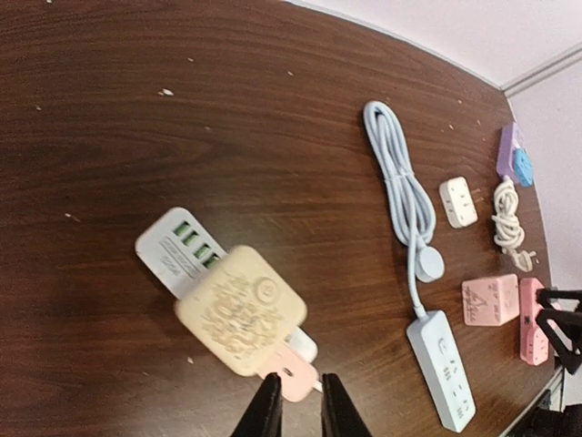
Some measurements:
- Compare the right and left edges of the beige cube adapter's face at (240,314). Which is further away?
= Right
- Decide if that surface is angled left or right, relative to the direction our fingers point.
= Right
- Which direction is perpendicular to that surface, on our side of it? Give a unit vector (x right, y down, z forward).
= (0.40, -0.24, -0.88)
